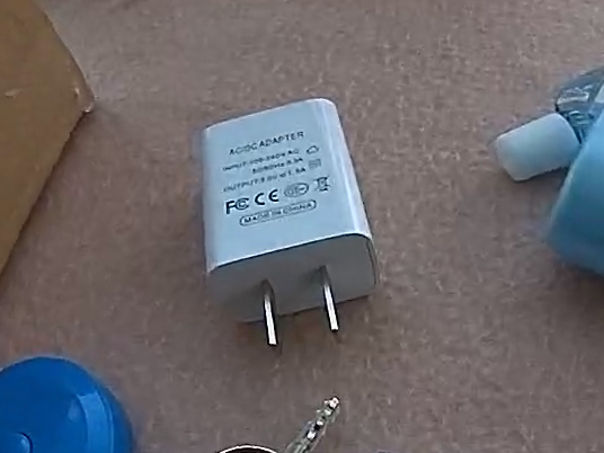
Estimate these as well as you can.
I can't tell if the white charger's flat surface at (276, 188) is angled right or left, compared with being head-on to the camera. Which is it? left
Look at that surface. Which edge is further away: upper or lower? the upper edge
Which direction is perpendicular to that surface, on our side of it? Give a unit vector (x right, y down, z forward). x=-0.21, y=-0.63, z=-0.75
